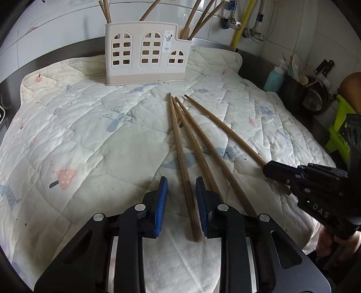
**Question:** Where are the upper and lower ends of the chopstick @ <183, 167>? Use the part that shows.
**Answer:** <169, 92> and <198, 241>

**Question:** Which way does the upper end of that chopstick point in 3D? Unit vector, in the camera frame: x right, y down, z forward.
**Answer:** (-0.15, -0.75, 0.64)

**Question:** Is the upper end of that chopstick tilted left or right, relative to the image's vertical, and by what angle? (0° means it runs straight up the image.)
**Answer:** 11 degrees left

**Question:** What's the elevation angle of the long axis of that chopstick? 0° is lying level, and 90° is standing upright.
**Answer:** 1 degree

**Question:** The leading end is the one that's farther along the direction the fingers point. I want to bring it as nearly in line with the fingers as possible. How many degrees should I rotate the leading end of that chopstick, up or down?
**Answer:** Turn it 34 degrees down

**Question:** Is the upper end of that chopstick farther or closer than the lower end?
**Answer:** Farther

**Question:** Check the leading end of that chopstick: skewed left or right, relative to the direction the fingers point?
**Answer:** Left

